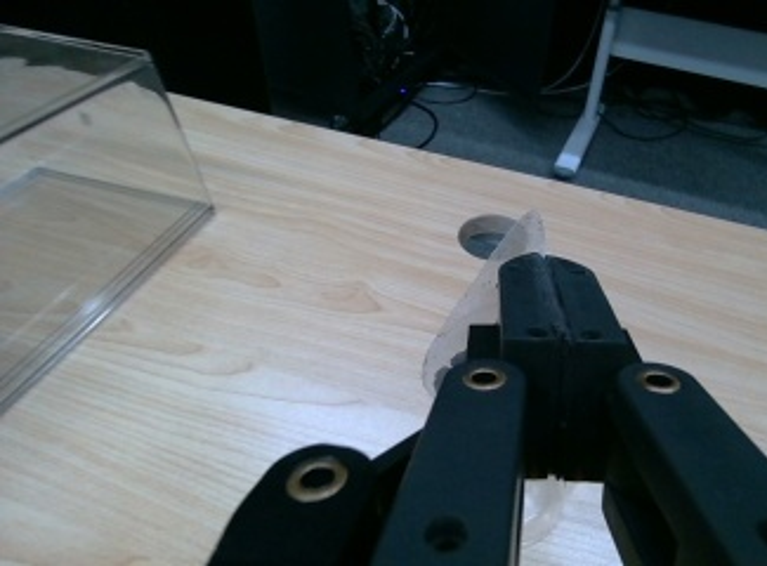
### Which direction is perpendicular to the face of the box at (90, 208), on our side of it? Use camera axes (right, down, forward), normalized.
[0.92, 0.21, -0.34]

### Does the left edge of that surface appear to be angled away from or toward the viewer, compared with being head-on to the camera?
Toward

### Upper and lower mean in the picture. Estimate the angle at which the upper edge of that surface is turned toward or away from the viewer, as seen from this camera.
12° toward

